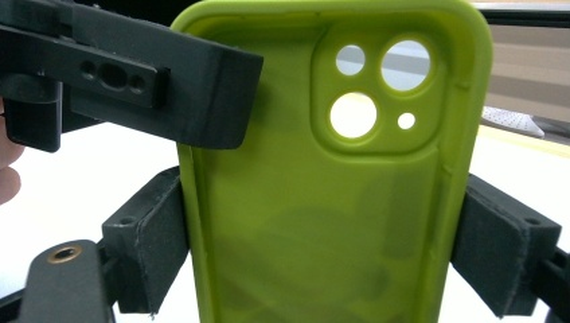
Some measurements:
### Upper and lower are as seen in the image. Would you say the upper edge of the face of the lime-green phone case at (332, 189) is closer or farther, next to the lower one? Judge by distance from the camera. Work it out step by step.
Normal (right, down, forward): (-0.04, 0.28, -0.96)
Result: closer

